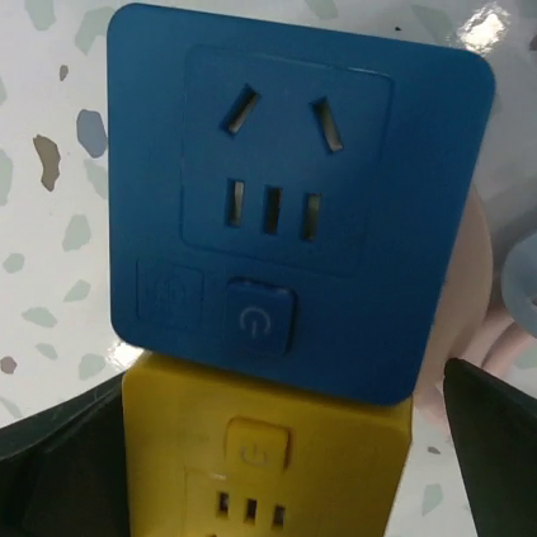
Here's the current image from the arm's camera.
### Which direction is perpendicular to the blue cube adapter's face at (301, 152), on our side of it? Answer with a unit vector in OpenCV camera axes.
x=-0.24, y=0.30, z=-0.92

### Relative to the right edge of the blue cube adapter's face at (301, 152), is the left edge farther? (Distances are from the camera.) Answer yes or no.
yes

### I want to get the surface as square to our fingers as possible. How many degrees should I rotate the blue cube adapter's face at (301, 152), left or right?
turn it right by 11 degrees

